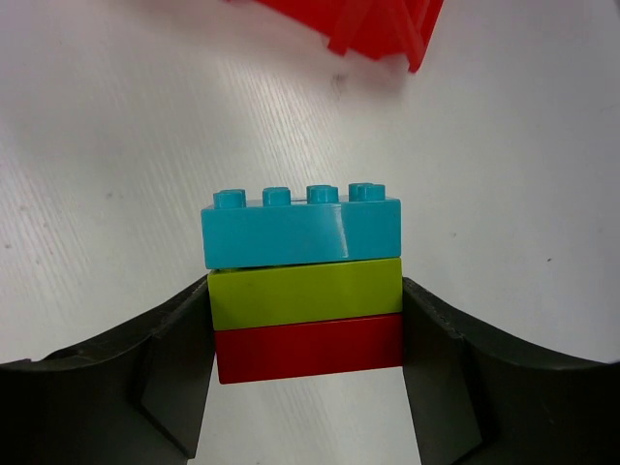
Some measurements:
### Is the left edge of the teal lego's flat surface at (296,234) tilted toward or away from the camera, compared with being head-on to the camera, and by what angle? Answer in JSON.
{"direction": "toward", "degrees": 3}

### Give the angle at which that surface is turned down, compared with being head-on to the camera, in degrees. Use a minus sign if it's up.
7

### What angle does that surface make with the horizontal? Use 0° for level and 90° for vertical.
10°

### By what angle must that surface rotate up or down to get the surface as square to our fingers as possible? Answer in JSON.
{"turn": "down", "degrees": 42}

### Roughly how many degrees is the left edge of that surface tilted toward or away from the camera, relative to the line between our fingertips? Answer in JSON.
{"direction": "toward", "degrees": 6}

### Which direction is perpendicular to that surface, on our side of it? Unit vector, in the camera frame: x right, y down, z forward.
(0.09, 0.12, -0.99)

